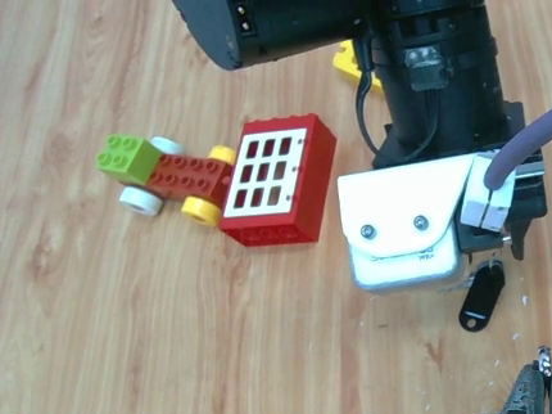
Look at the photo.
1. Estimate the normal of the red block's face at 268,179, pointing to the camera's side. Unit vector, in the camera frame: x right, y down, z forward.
[-0.55, -0.48, -0.69]
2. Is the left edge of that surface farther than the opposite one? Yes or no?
Yes.
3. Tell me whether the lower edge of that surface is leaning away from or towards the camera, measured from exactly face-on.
Towards.
